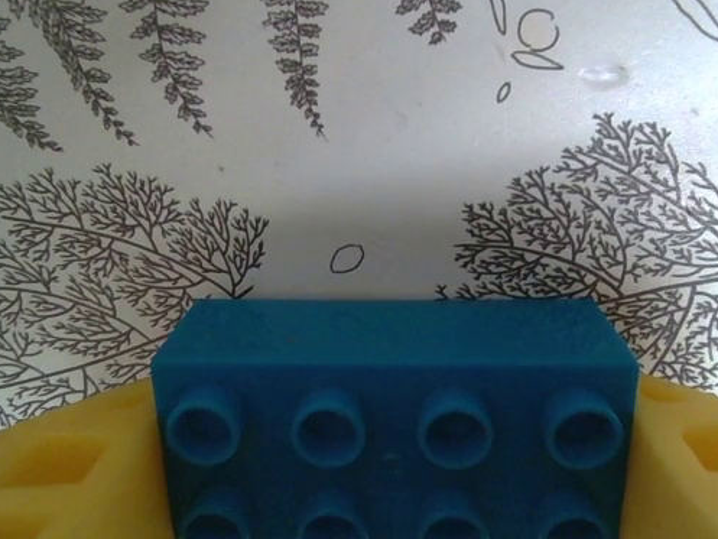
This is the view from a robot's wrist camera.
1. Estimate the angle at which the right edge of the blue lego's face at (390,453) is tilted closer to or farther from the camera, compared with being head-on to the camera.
Closer to the camera by 1°
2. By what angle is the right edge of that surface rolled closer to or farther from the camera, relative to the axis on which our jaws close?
Closer to the camera by 1°
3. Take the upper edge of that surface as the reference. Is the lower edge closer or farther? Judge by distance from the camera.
Farther
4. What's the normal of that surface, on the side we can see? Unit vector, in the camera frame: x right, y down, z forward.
[-0.07, 0.35, -0.94]
